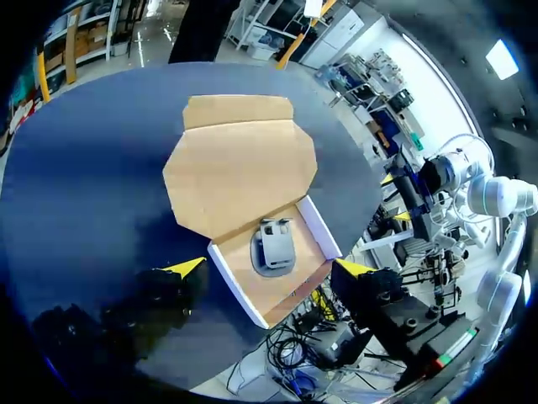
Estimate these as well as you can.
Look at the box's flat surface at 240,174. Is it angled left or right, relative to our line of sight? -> right
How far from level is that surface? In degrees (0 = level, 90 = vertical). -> 29°
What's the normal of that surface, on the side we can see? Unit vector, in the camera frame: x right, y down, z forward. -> (0.65, 0.10, -0.75)
